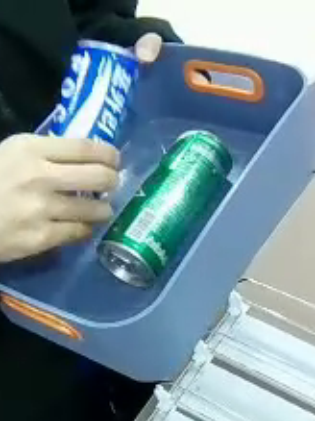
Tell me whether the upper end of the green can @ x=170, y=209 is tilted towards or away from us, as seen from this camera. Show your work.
Ends: upper x=215, y=137; lower x=126, y=281
Axis, lower to upper (right, down, forward): [0.47, -0.76, 0.45]
Result: Away

